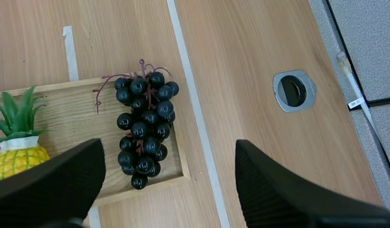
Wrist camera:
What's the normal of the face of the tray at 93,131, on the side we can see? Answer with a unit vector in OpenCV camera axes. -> (0.20, -0.12, -0.97)
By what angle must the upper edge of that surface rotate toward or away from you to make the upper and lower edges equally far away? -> Turn it toward me by 3 deg.
